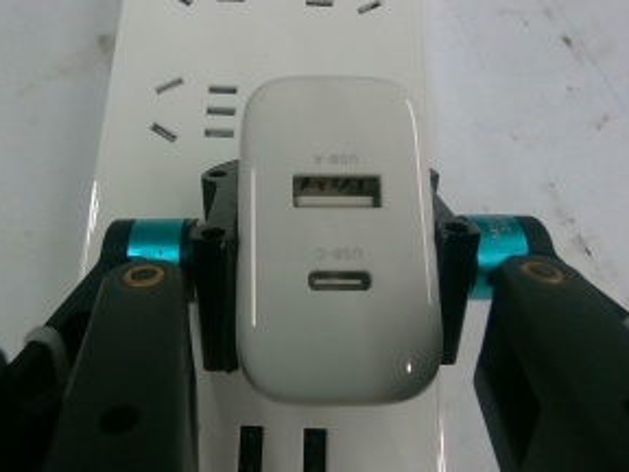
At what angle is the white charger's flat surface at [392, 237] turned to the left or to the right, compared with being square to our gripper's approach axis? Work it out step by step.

Normal (right, down, forward): (0.05, -0.27, -0.96)
Fingers: (-0.08, -0.33, 0.94)
Result: 2° to the left.

